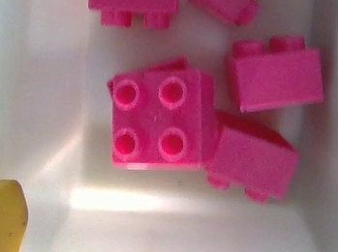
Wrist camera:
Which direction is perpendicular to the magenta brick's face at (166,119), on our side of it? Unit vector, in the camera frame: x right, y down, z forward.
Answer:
(-0.16, 0.12, -0.98)
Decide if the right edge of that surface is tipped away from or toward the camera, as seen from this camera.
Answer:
Toward
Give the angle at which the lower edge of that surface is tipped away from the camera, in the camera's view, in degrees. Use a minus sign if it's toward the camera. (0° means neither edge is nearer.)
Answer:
6
